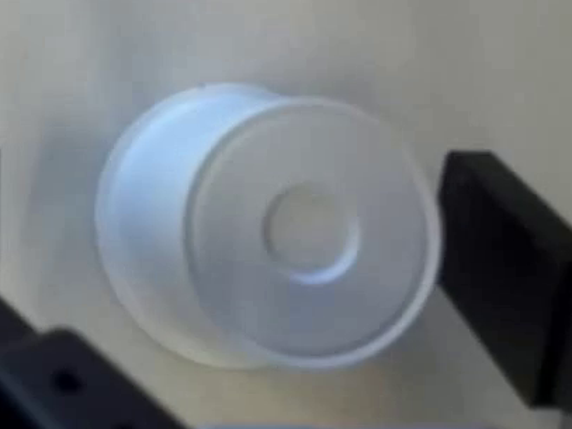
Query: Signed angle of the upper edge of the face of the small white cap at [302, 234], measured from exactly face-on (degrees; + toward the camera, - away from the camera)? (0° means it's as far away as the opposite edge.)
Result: 2
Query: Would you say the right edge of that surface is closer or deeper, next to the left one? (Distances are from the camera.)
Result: deeper
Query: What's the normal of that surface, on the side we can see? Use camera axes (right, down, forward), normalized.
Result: [0.29, 0.02, -0.96]
